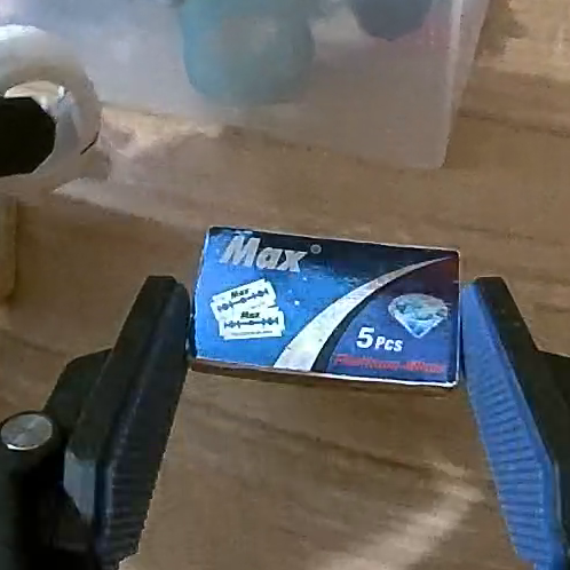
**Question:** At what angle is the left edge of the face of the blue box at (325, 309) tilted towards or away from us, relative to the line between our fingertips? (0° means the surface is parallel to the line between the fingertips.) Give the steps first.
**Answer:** Normal (right, down, forward): [-0.05, -0.38, -0.92]
Line between the fingertips: [1.00, 0.01, -0.04]
Result: 0 deg

